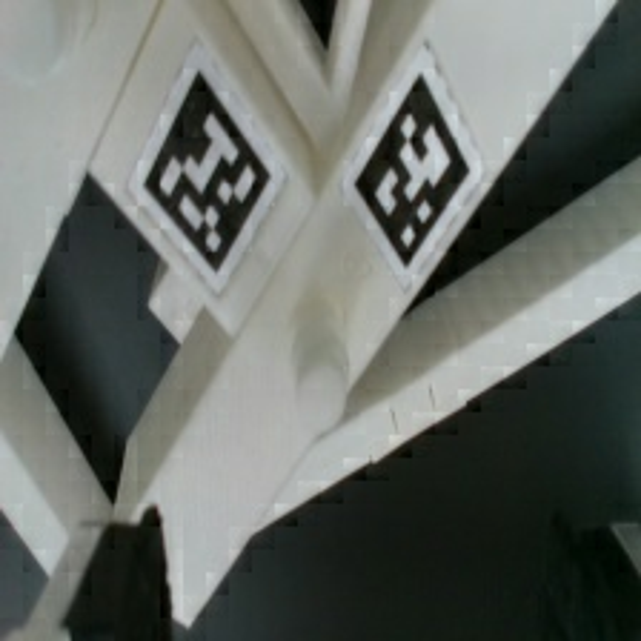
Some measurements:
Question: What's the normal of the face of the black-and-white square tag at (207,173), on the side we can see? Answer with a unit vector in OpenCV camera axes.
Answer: (0.11, 0.57, -0.81)

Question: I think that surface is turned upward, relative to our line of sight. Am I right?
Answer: no

